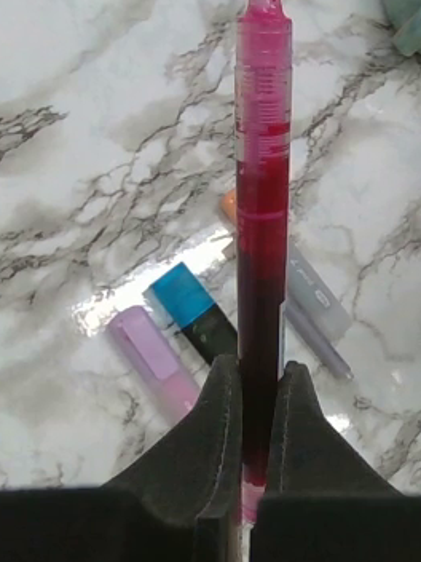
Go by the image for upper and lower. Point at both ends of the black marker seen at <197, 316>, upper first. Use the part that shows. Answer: <165, 272> and <229, 359>
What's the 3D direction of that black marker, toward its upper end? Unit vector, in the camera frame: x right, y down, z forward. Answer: (-0.59, -0.81, -0.01)
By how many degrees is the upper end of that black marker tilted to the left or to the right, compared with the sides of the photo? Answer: 37° left
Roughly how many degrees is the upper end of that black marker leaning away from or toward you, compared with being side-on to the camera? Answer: 3° toward
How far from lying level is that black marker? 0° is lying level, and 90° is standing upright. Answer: 1°
